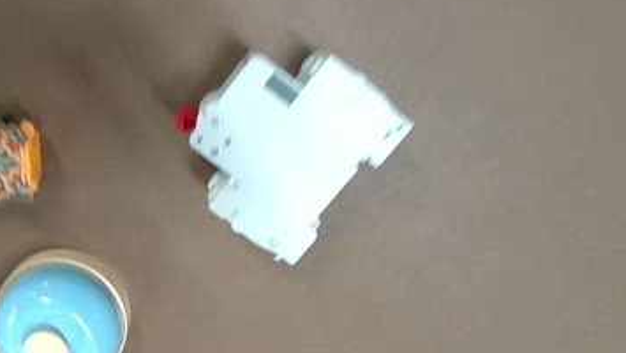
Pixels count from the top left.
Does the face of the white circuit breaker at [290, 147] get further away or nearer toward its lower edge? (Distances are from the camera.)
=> Further away.
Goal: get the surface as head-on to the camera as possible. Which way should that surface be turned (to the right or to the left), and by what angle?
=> Turn it left by 6°.
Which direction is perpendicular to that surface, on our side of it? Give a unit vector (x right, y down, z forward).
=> x=0.13, y=0.22, z=-0.97
